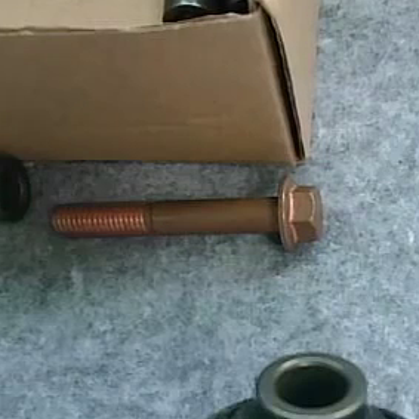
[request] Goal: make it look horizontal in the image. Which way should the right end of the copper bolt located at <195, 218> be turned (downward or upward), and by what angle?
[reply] Turn it downward by 2°
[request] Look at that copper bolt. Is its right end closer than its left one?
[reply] Yes
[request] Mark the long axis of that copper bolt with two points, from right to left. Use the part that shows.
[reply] <323, 213> and <53, 223>
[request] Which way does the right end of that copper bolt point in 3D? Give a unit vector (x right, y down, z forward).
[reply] [0.95, -0.05, -0.30]
